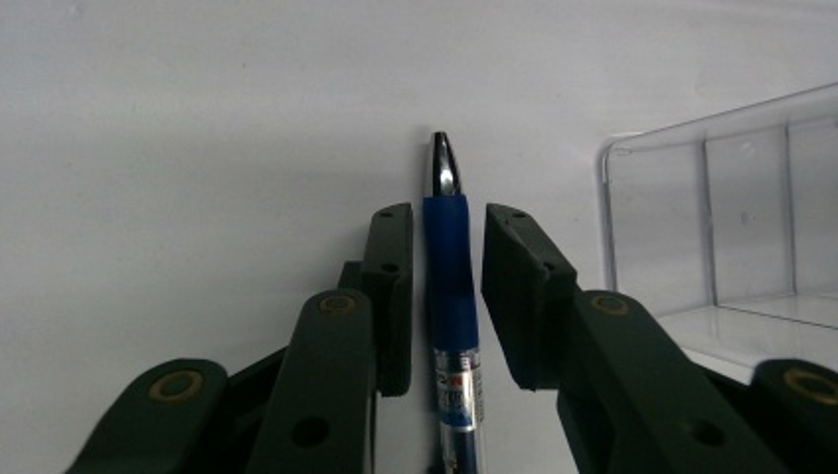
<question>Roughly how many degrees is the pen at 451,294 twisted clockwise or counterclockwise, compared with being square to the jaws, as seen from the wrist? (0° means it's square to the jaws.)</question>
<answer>6 deg counterclockwise.</answer>
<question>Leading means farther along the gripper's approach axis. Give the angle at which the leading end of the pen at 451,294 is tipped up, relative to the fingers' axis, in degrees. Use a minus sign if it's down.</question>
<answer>73</answer>
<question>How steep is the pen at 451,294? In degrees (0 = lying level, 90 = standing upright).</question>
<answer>1 deg.</answer>
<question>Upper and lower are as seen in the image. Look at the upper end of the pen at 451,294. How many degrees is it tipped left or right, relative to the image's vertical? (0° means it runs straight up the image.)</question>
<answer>5 deg left.</answer>
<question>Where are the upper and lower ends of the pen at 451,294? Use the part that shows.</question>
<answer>436,133 and 466,473</answer>
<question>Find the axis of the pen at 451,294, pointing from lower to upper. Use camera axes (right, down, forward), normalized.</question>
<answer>x=-0.09, y=-1.00, z=-0.03</answer>
